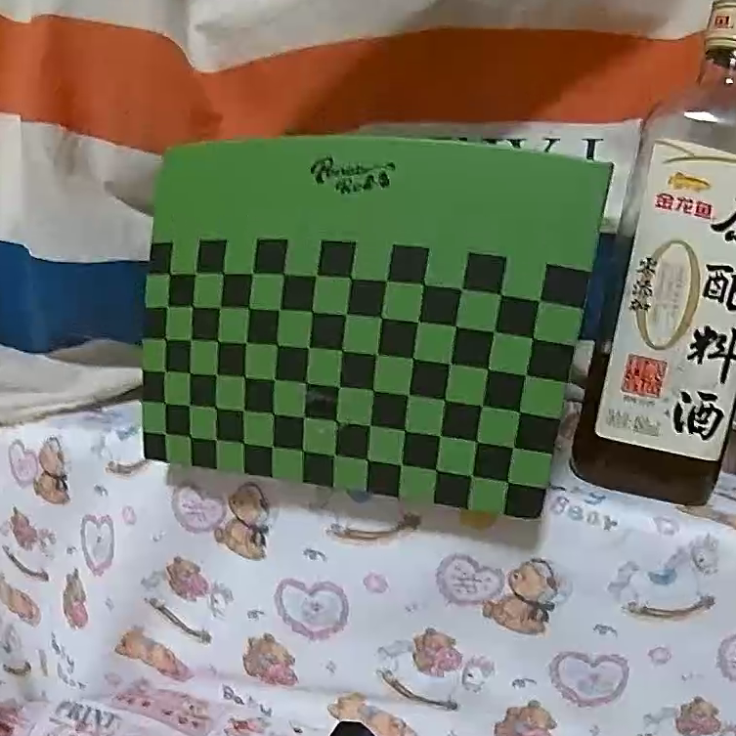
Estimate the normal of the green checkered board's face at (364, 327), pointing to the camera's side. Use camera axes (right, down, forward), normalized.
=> (-0.30, 0.14, -0.94)
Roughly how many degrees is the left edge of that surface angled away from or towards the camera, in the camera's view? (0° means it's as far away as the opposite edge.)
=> Away by 18 degrees
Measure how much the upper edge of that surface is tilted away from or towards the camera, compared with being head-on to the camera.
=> Towards by 5 degrees
